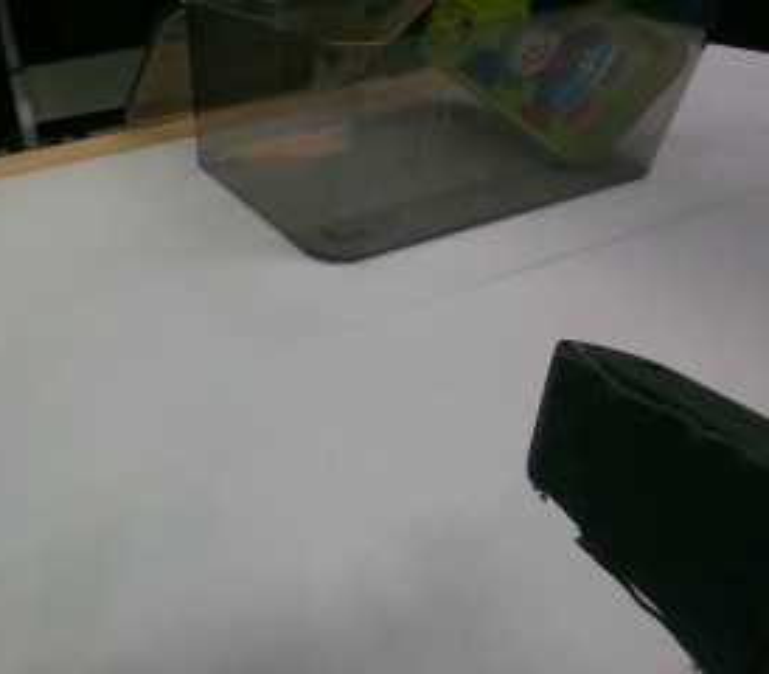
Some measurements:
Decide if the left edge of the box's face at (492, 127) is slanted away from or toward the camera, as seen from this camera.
toward

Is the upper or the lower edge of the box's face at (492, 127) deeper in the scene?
lower

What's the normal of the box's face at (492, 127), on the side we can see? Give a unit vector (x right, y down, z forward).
(0.60, 0.55, -0.59)

